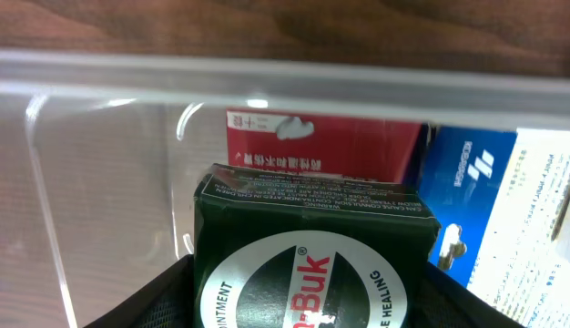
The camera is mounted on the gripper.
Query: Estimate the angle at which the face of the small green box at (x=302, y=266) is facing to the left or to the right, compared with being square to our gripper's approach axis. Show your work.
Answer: Normal (right, down, forward): x=-0.02, y=0.28, z=-0.96
Fingers: x=0.03, y=-0.44, z=0.90
Result: 0 degrees
